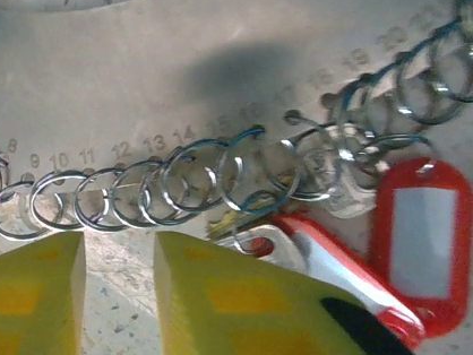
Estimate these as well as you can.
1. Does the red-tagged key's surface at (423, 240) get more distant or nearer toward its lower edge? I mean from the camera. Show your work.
Normal (right, down, forward): x=0.00, y=0.24, z=-0.97
Result: More distant.
